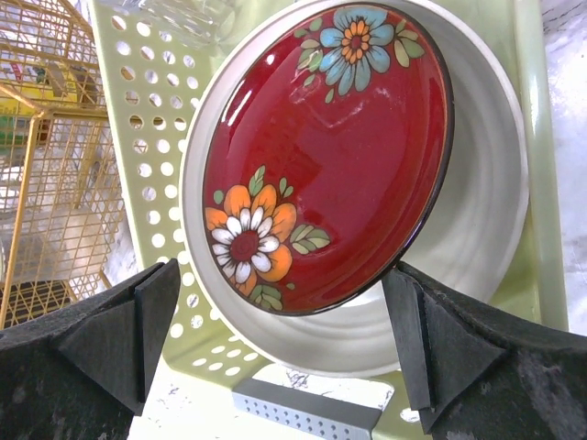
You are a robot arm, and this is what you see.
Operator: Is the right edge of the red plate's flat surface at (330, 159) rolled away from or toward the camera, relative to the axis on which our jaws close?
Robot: toward
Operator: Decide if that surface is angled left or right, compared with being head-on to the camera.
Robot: left
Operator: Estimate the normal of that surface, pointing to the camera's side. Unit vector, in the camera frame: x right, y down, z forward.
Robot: [-0.67, -0.05, -0.74]
